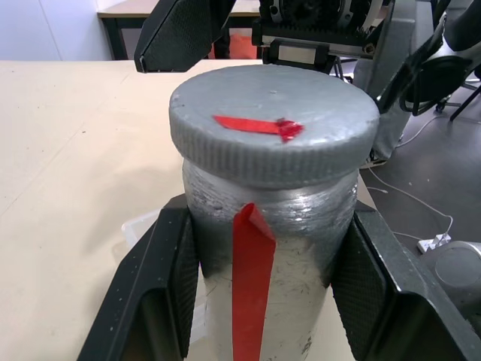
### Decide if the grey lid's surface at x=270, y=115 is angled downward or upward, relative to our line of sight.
Up.

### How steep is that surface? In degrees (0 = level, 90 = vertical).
1°.

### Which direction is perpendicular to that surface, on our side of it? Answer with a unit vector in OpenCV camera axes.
[0.01, -0.77, -0.63]

